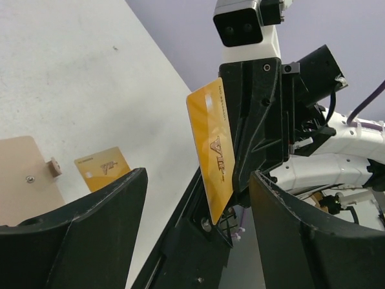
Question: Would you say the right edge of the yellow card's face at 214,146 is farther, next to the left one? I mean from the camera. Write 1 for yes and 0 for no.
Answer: 1

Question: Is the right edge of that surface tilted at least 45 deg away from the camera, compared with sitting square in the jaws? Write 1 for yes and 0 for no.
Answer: 1

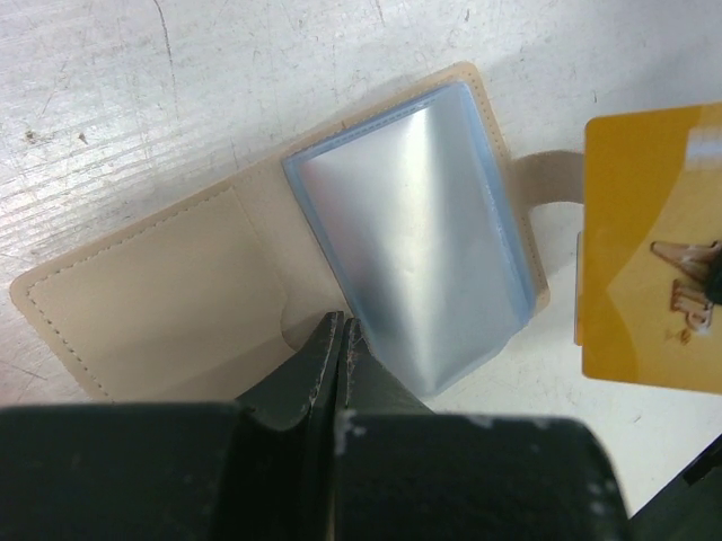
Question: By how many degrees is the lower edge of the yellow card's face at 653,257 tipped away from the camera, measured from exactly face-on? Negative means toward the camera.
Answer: 25

